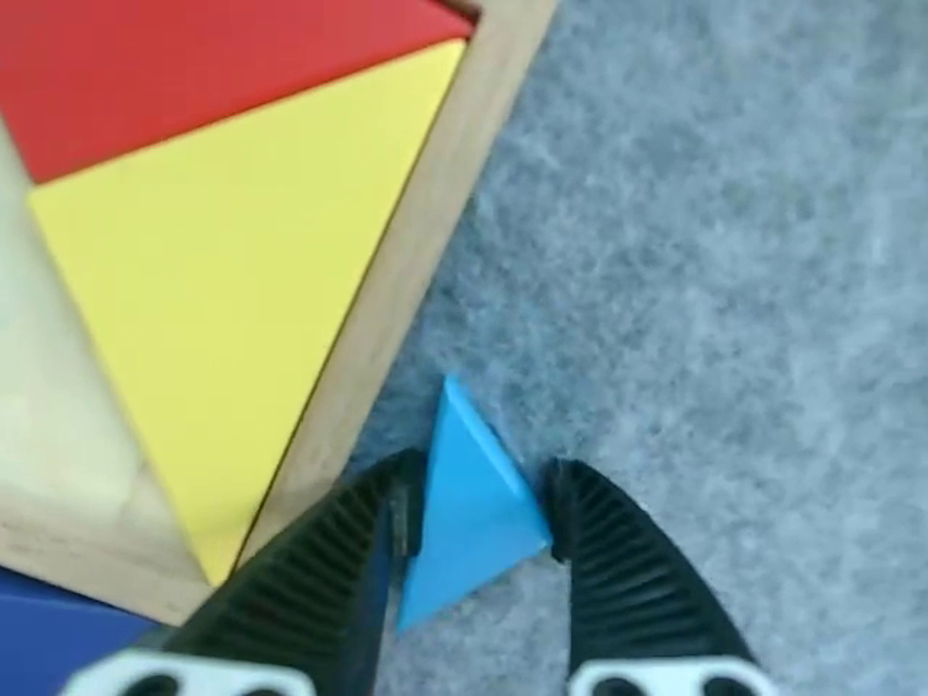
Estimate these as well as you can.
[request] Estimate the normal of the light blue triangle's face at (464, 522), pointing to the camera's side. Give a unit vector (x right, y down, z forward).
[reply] x=-0.14, y=0.22, z=-0.97
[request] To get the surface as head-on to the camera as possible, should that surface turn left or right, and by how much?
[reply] turn it right by 9°
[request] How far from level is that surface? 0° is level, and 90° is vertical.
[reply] 13°
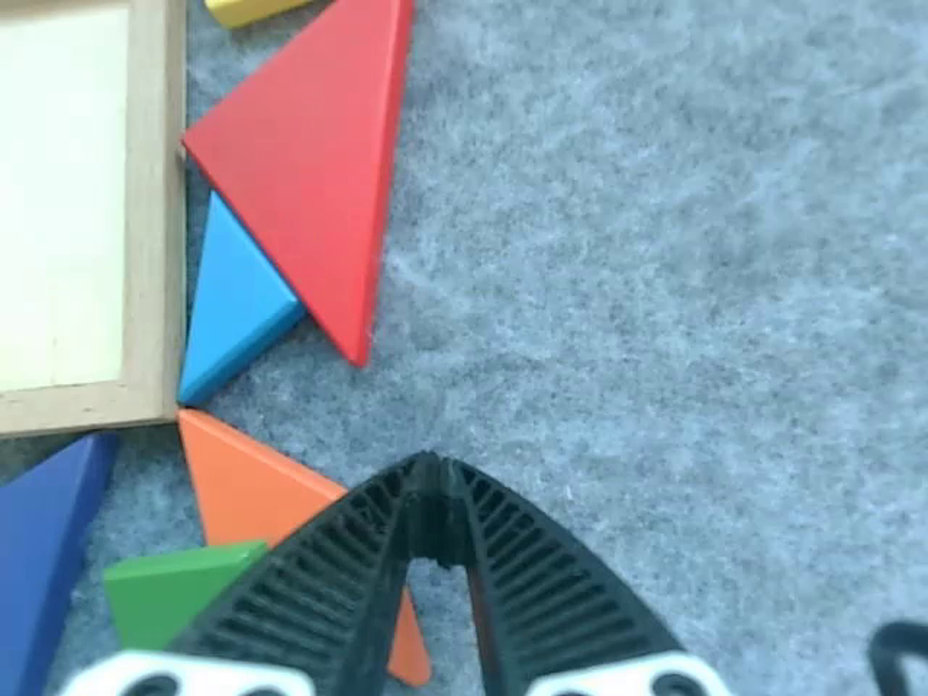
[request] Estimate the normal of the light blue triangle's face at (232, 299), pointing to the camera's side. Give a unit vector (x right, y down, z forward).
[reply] x=-0.24, y=-0.14, z=-0.96
